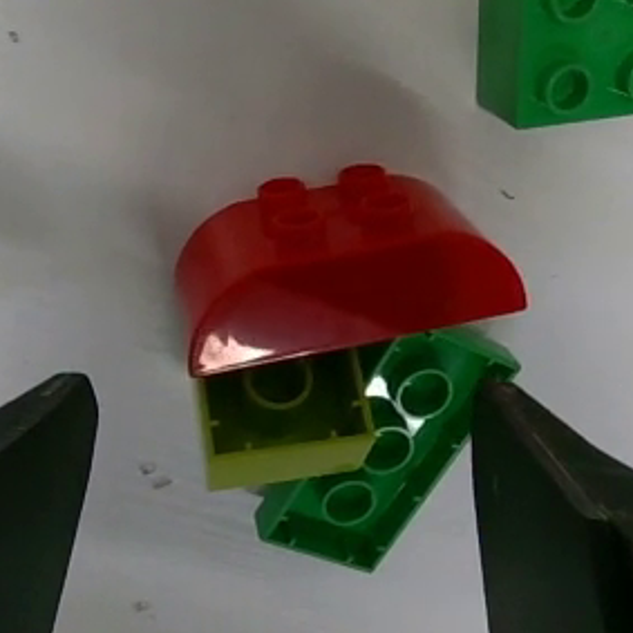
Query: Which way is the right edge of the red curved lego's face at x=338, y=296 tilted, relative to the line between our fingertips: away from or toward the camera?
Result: away
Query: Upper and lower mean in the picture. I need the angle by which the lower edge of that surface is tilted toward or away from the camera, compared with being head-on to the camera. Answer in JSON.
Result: {"direction": "away", "degrees": 21}
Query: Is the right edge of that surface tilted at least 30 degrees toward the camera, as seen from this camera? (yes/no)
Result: no
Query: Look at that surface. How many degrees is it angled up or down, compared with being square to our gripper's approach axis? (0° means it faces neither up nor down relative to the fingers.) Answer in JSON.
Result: {"direction": "up", "degrees": 30}
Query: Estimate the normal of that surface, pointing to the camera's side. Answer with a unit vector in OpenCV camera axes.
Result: x=0.23, y=0.36, z=-0.90
